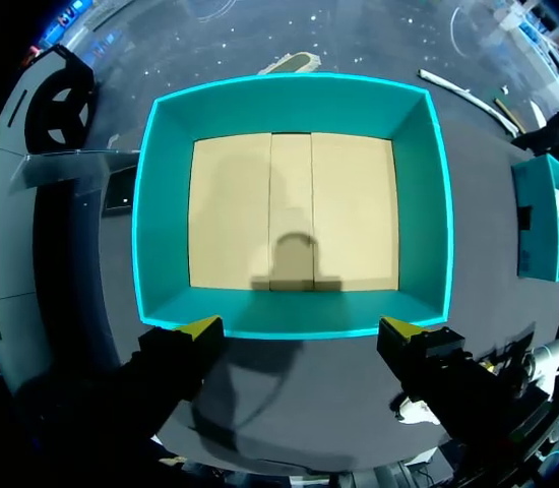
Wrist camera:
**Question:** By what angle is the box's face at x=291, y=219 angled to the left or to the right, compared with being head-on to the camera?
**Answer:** left by 2 degrees

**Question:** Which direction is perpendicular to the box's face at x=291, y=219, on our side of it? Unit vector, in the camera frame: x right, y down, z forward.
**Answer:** [-0.09, 0.02, -1.00]

